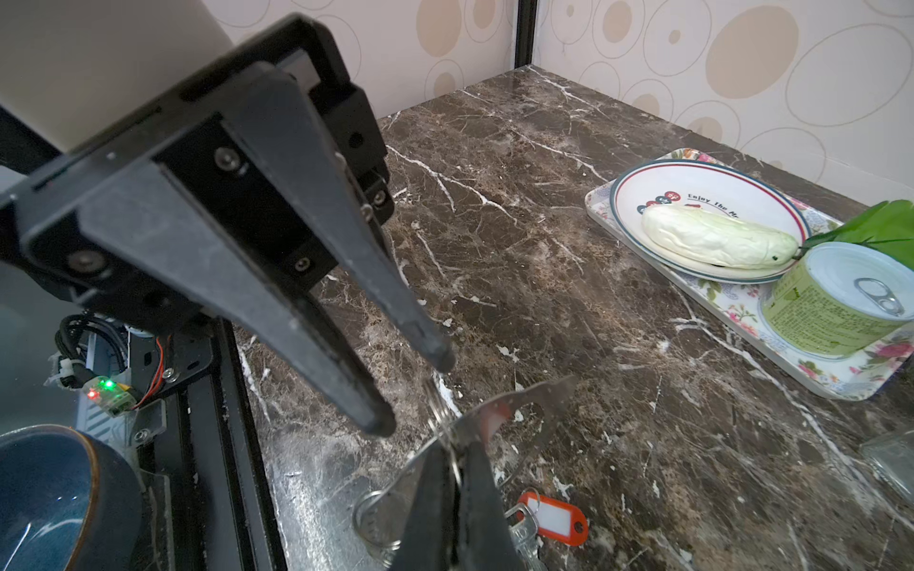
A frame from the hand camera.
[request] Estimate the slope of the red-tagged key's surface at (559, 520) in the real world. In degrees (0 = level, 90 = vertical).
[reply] 3 deg
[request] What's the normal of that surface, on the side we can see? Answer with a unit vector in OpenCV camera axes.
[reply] (-0.11, -0.60, -0.79)
